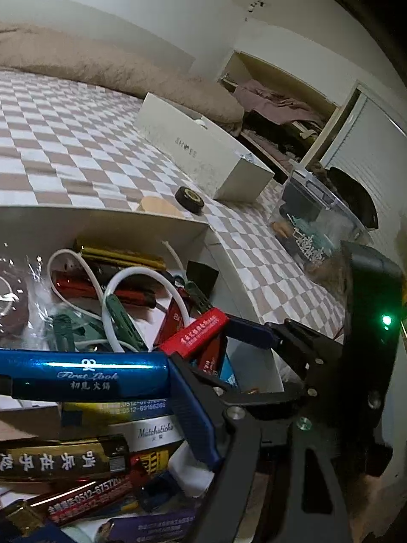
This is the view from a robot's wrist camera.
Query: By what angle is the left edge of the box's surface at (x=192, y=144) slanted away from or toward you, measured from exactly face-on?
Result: away by 34°
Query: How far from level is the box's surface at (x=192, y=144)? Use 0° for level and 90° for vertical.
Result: 89°
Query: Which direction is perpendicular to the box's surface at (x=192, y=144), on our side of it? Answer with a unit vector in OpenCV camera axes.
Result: x=-0.53, y=0.18, z=-0.83
